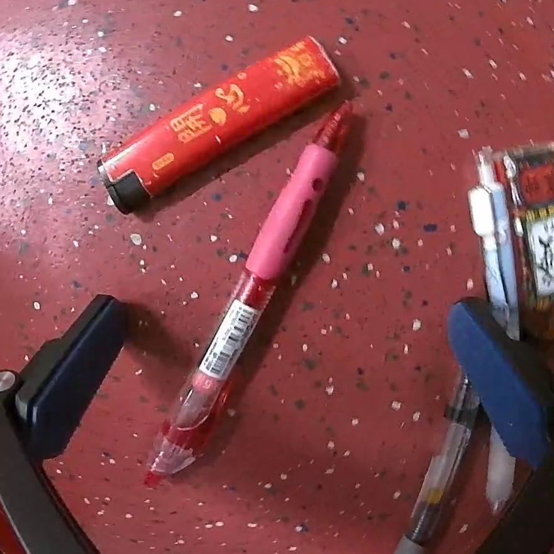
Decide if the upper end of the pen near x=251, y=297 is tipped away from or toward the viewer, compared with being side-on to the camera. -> Toward the viewer.
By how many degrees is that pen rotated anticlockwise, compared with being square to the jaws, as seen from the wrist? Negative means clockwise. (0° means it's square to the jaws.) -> -27
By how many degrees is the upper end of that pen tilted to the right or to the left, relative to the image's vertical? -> To the right by 26°.
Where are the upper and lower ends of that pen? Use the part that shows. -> x=345, y=100 and x=153, y=488
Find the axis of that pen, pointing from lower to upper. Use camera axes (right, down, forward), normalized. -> x=0.43, y=-0.89, z=-0.16
